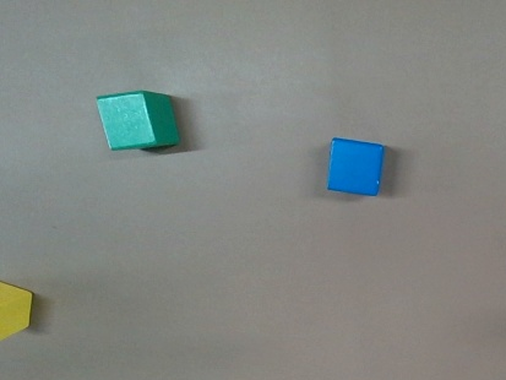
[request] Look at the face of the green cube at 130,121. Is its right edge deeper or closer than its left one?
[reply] Closer
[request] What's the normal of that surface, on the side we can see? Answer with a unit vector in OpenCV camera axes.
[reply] (-0.31, 0.10, -0.95)
